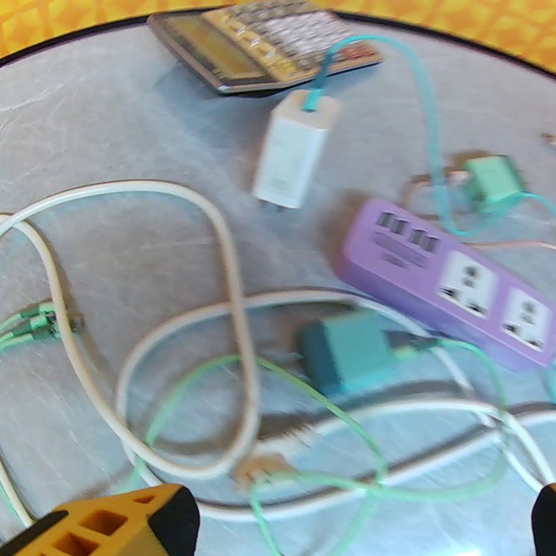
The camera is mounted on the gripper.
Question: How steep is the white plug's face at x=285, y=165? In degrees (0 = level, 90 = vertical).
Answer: 69°

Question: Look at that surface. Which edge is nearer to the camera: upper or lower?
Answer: the upper edge

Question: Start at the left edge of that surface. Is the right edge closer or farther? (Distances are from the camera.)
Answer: closer

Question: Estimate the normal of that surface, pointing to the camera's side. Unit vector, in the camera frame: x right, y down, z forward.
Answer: x=-0.27, y=0.71, z=-0.65

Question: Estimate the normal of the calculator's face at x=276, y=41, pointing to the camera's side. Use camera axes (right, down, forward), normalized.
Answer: x=0.17, y=-0.38, z=-0.91

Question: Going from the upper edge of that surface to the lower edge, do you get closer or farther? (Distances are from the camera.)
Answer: closer

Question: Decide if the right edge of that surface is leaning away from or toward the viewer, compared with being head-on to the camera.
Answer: away from the viewer

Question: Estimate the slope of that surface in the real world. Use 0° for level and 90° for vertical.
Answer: 6°

